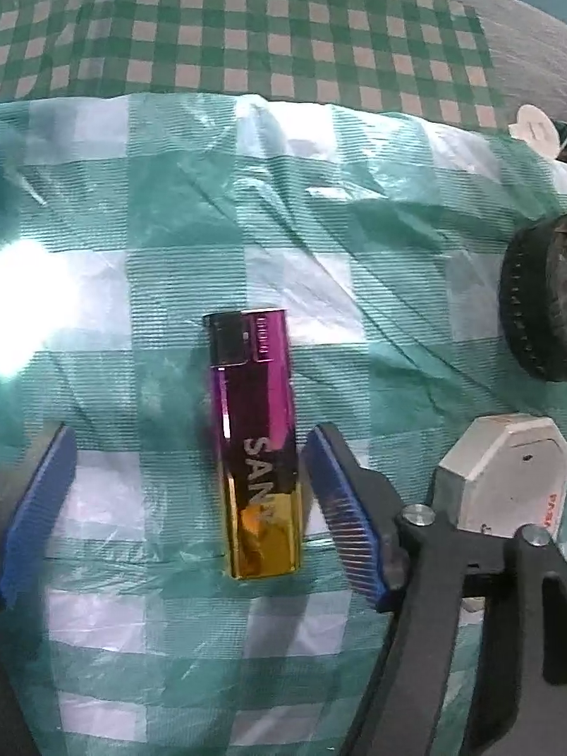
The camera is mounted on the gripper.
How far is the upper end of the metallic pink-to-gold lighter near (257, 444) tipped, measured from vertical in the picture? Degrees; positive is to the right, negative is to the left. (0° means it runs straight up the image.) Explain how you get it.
Ends: upper (240, 309); lower (270, 577)
Result: -6
